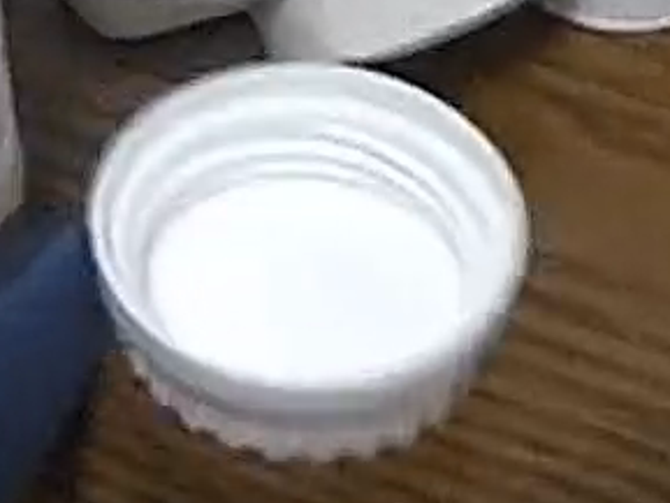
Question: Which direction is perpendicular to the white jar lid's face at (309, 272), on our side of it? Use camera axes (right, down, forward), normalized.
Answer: x=0.07, y=0.21, z=-0.97

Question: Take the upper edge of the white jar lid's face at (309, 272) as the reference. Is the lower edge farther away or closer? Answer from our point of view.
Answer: farther away

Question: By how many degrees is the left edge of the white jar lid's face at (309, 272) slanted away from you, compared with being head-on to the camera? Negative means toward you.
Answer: -3

